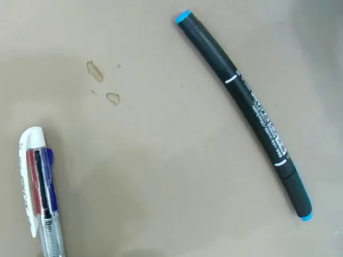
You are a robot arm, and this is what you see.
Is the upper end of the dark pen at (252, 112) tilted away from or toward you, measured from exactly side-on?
Toward.

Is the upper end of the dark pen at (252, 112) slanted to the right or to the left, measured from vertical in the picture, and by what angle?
31° left.

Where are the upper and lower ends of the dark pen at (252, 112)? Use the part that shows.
(181, 13) and (306, 220)

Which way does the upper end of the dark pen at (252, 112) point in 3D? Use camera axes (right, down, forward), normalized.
x=-0.59, y=-0.75, z=-0.30

